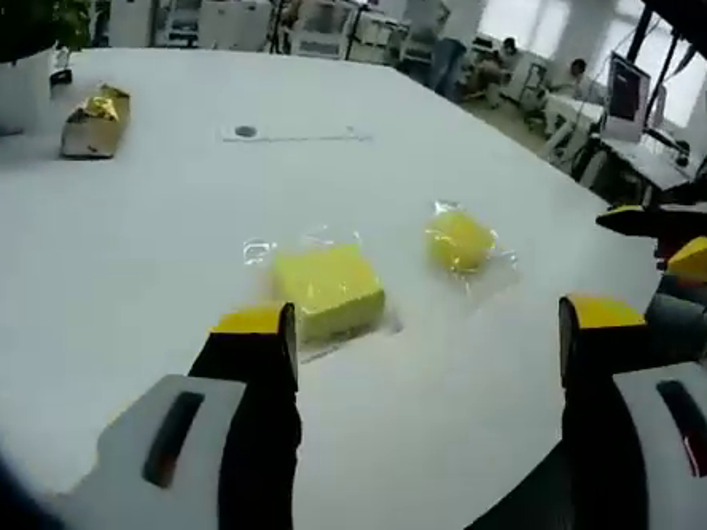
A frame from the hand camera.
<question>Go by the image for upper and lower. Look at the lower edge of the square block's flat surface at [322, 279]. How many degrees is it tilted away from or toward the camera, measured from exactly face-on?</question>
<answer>Toward by 41 degrees</answer>
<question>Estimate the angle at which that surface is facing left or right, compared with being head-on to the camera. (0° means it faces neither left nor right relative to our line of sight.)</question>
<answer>Right by 9 degrees</answer>
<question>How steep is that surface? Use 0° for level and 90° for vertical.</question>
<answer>0 degrees</answer>
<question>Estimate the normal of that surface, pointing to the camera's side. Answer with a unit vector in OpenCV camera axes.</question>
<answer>(0.18, -0.68, -0.71)</answer>
